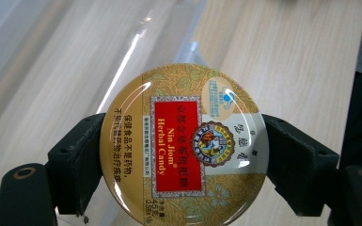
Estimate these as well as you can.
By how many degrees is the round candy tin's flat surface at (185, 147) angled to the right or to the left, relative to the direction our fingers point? Right by 1 deg
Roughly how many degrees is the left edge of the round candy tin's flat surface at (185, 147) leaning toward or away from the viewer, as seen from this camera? Toward by 7 deg
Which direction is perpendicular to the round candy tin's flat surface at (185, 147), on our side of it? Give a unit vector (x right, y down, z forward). [0.10, -0.14, -0.98]
